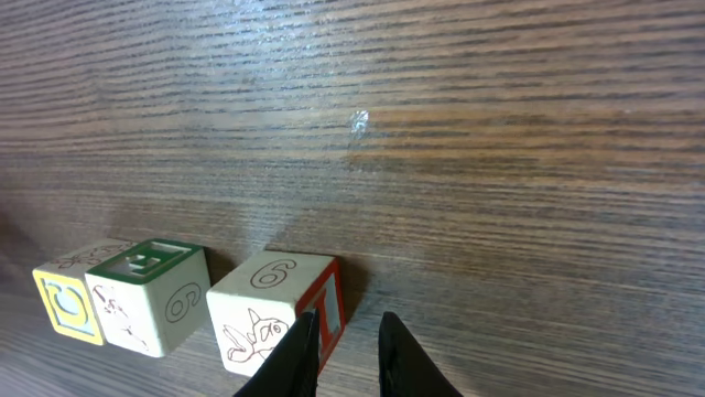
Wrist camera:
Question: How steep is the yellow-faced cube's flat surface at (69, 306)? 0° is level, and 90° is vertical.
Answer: 0 deg

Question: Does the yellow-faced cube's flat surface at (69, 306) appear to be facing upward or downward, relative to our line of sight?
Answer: Down

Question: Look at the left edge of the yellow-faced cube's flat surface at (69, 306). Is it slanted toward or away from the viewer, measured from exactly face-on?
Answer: Away

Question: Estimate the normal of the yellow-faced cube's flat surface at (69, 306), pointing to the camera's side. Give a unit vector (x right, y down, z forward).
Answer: (-0.35, 0.32, -0.88)

